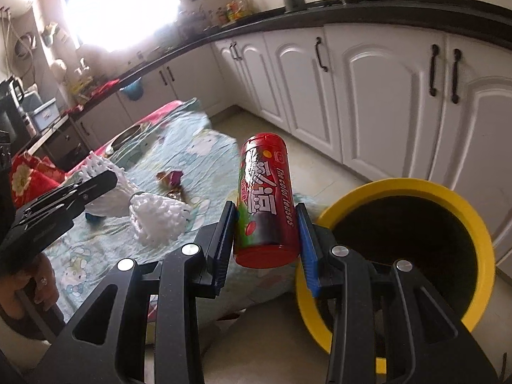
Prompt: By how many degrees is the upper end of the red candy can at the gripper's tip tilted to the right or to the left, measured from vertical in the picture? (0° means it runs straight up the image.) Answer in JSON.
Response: {"direction": "left", "degrees": 1}

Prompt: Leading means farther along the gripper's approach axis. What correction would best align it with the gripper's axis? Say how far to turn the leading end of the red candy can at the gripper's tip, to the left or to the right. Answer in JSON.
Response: {"turn": "right", "degrees": 1}

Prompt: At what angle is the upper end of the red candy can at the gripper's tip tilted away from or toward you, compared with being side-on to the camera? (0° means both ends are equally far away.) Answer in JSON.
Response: {"direction": "away", "degrees": 36}

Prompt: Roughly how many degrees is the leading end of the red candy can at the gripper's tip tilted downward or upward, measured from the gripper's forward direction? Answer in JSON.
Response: {"direction": "up", "degrees": 31}

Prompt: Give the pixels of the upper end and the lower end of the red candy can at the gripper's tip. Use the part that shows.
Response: 264,133 and 266,268

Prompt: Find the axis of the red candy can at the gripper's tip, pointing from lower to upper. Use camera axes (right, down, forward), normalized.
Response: [0.01, -0.82, 0.57]

